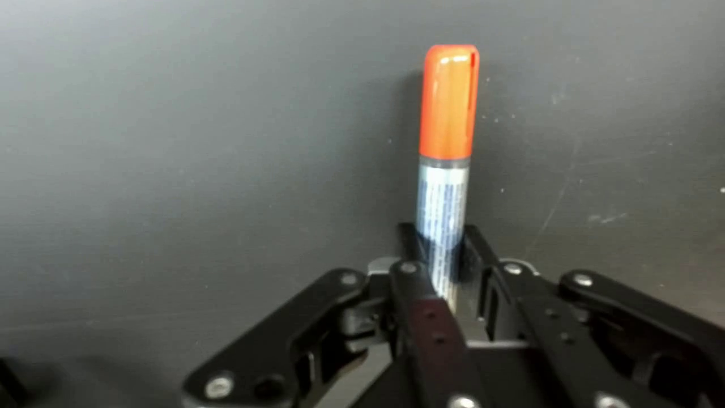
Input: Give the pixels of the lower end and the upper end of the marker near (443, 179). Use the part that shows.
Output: (437, 308) and (448, 45)
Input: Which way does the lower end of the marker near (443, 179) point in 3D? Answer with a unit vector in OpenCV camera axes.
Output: (0.02, 0.95, 0.32)
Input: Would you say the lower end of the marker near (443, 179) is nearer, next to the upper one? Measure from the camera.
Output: Nope.
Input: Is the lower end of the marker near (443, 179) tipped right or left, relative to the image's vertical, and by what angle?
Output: 2 degrees left.
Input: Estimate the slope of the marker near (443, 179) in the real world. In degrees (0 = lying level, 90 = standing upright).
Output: 4 degrees.
